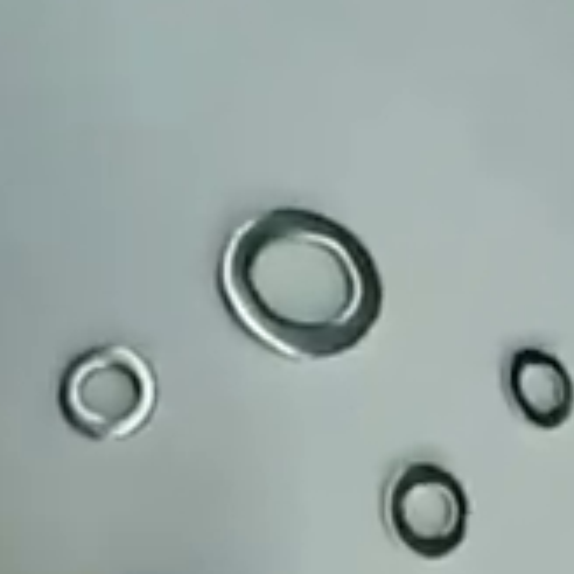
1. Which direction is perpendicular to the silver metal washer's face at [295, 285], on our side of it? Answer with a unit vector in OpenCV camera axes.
[0.21, -0.46, -0.86]
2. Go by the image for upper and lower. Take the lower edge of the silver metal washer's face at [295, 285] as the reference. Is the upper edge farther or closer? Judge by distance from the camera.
Farther.
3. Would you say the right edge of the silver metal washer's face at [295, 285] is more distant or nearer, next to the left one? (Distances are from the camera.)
More distant.
